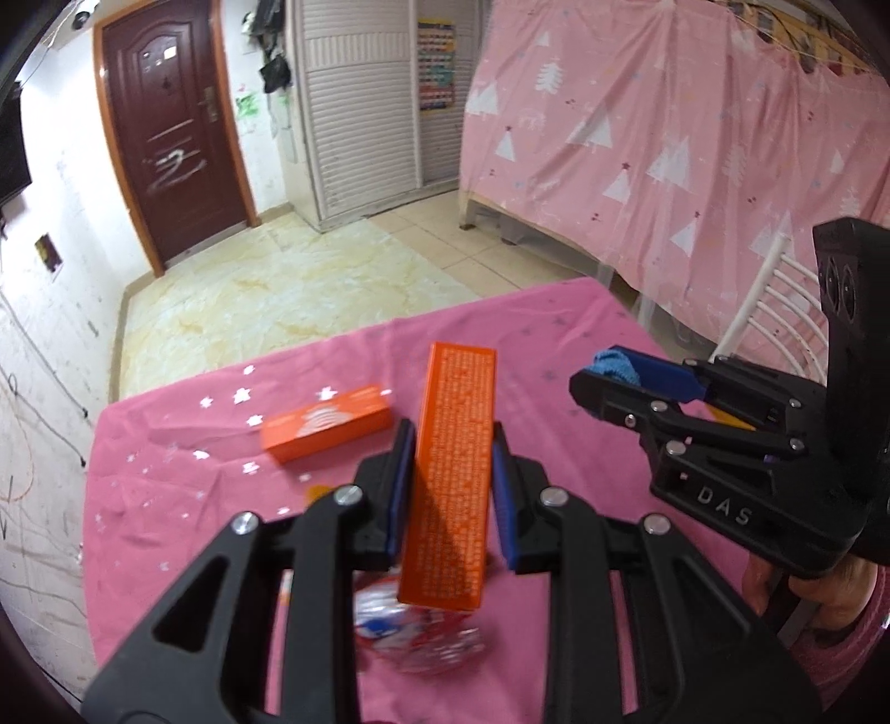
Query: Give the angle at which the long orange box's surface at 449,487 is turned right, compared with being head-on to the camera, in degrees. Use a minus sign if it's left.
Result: 4
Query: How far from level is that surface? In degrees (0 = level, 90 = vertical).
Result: 8 degrees
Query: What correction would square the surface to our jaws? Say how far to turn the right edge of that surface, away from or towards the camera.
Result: turn it towards the camera by 3 degrees
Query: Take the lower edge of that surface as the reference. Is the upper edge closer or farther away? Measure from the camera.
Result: farther away
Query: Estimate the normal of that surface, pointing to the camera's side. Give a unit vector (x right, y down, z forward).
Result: x=0.06, y=-0.56, z=-0.83
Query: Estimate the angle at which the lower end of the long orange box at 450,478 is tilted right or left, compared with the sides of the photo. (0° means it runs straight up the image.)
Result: left by 6 degrees
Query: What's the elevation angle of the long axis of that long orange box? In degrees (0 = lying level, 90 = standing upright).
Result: 6 degrees
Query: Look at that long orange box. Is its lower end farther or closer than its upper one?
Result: closer
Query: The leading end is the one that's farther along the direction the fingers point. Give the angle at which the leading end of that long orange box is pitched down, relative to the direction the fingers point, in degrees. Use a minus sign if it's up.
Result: -39
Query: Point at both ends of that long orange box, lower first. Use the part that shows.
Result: 436,610 and 464,344
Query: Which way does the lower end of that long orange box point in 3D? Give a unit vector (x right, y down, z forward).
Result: x=-0.11, y=0.82, z=-0.56
